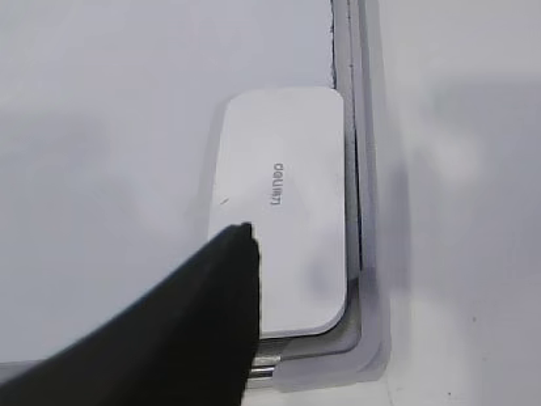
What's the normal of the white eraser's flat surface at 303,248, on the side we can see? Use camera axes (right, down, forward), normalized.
[-0.14, -0.40, -0.90]
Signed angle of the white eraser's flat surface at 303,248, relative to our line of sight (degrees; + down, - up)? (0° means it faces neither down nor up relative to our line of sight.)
-20
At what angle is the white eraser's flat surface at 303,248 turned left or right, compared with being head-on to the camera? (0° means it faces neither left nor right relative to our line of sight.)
left by 6°
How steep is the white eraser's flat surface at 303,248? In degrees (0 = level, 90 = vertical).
7°
